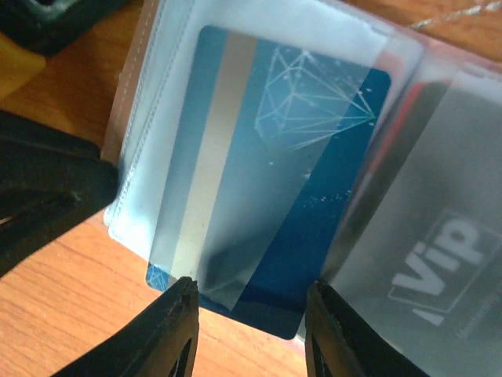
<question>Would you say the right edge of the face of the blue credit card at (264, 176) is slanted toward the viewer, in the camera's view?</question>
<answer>yes</answer>
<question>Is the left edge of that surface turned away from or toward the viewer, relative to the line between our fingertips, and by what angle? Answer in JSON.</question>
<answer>{"direction": "away", "degrees": 12}</answer>
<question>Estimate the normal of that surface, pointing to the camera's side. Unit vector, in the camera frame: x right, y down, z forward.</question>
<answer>[-0.23, 0.17, -0.96]</answer>
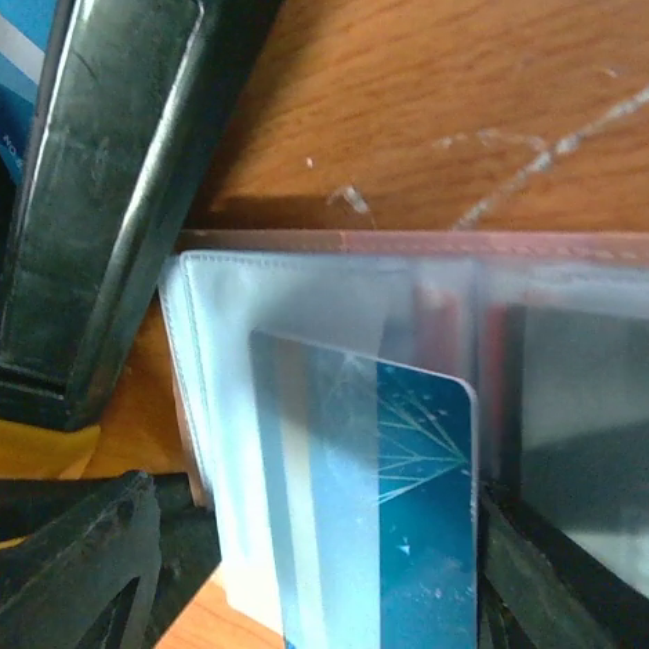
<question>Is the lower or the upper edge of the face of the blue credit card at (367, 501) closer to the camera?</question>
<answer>upper</answer>
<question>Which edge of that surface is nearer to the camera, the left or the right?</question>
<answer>right</answer>
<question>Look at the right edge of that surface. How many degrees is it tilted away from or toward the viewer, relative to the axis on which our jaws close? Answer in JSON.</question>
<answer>{"direction": "toward", "degrees": 44}</answer>
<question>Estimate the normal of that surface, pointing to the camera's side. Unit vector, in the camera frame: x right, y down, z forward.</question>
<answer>[-0.69, 0.20, -0.69]</answer>
